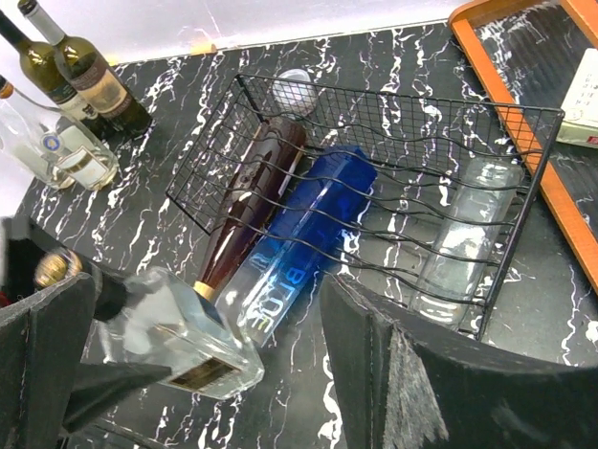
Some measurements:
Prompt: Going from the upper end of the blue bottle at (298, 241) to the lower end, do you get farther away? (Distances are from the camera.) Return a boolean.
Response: False

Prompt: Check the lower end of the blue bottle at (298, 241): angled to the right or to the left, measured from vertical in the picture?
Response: Left.

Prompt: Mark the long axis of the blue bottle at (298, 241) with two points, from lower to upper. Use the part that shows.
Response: (238, 331) and (360, 148)

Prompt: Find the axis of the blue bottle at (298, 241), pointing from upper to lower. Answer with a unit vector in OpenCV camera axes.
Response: [-0.53, 0.80, -0.27]

